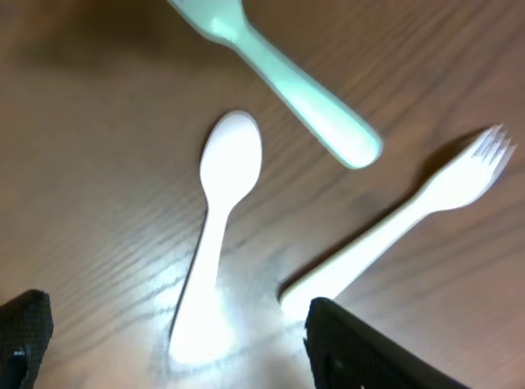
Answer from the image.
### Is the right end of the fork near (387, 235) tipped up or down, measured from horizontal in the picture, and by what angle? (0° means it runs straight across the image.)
36° up

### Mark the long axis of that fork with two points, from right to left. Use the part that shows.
(521, 137) and (283, 311)

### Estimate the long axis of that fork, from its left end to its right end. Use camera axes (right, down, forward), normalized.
x=0.77, y=-0.64, z=0.02

